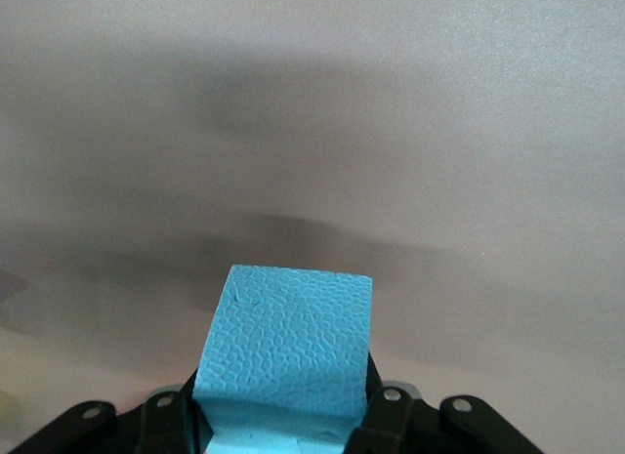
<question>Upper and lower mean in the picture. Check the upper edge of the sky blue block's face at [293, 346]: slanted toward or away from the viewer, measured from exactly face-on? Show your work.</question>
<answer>Normal (right, down, forward): x=0.01, y=-0.74, z=-0.67
Result: Away.</answer>
